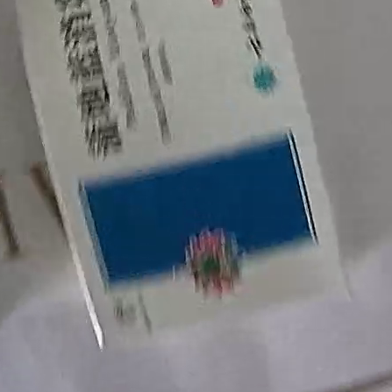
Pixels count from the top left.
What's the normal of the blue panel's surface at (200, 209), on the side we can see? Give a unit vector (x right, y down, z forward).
x=-0.03, y=0.21, z=-0.98
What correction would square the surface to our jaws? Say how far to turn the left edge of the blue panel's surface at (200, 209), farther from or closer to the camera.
Turn it 3° closer to the camera
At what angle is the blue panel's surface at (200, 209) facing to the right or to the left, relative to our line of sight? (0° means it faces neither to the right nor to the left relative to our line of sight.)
1° left
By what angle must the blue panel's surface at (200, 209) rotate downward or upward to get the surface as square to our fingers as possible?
Turn it 20° down
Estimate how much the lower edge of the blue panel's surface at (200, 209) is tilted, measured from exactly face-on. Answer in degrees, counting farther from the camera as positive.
14
